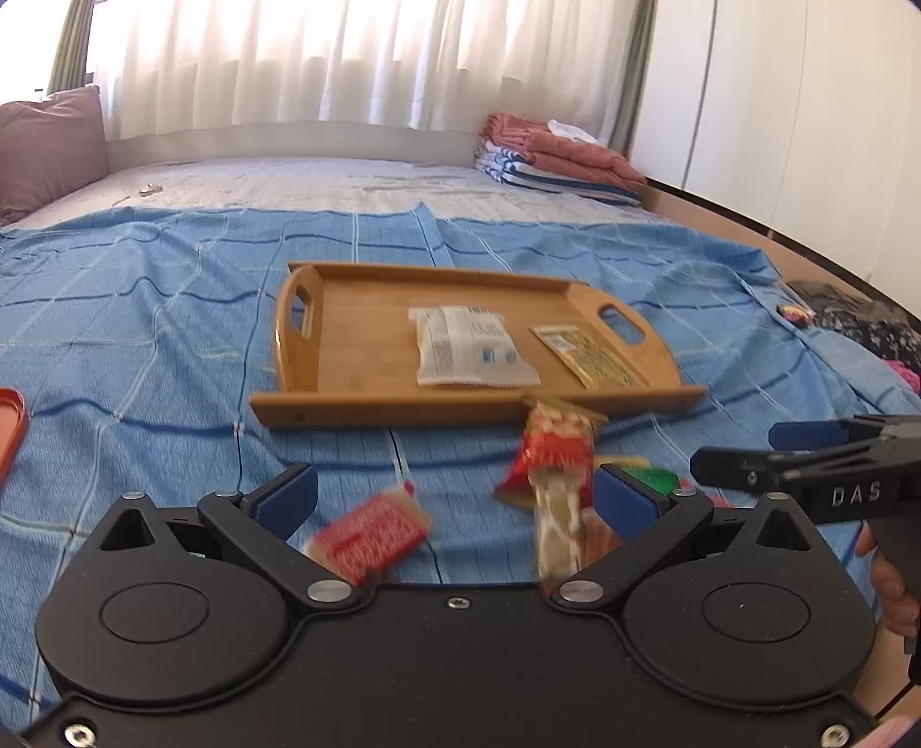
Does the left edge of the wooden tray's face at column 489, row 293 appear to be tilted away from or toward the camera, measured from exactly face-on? Toward.
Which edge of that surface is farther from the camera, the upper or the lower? Upper.
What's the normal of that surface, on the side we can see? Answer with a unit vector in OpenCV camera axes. [0.15, -0.82, -0.55]
